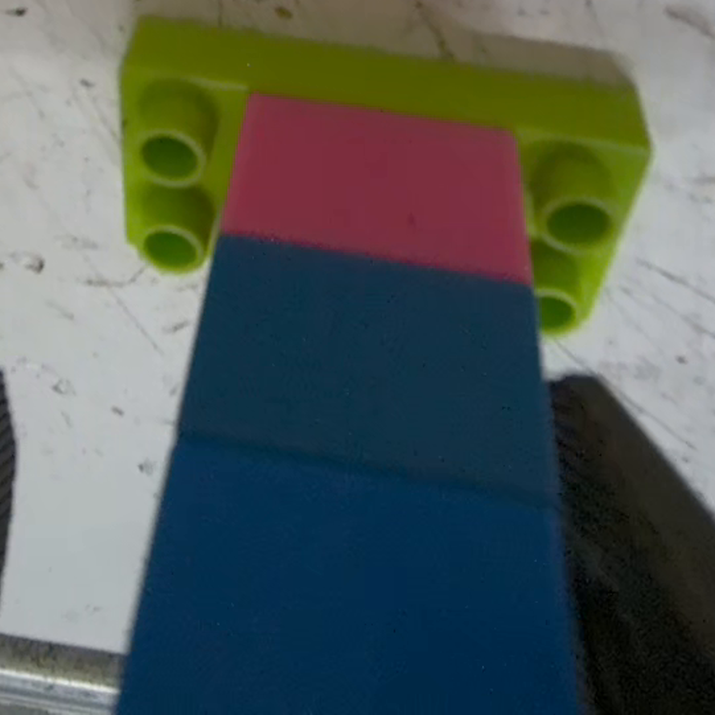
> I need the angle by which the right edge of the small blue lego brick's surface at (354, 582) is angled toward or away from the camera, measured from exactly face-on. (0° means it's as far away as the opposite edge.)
Away by 7 degrees.
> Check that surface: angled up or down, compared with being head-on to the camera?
Up.
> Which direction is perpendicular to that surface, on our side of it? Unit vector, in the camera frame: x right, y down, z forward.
(0.11, -0.42, -0.90)
